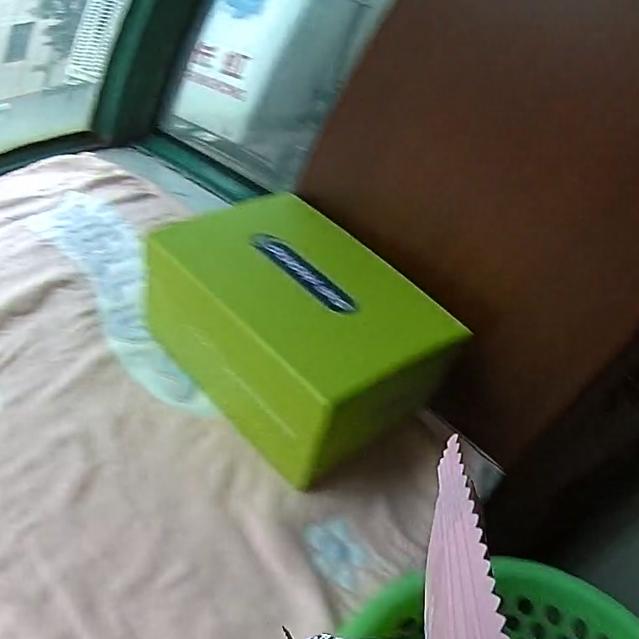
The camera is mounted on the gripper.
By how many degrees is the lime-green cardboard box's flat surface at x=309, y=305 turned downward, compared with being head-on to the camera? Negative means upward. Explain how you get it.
Normal (right, down, forward): [0.22, -0.75, -0.62]
Result: -52

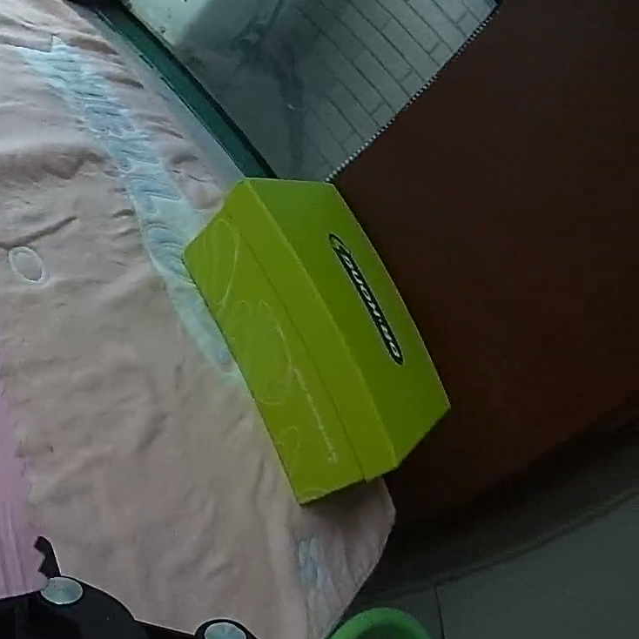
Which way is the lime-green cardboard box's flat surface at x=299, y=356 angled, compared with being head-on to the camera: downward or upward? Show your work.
Normal (right, down, forward): [-0.47, 0.14, -0.87]
Result: Down.

